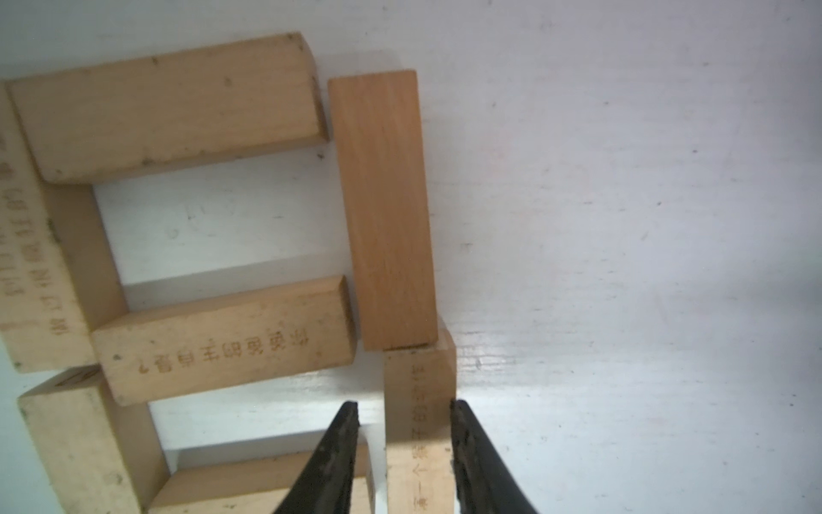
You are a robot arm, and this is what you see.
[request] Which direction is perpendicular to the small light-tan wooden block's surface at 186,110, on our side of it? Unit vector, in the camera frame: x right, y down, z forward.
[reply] [0.07, 0.17, -0.98]
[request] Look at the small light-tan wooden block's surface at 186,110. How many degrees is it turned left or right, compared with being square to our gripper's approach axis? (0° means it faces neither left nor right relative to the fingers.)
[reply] right by 4 degrees
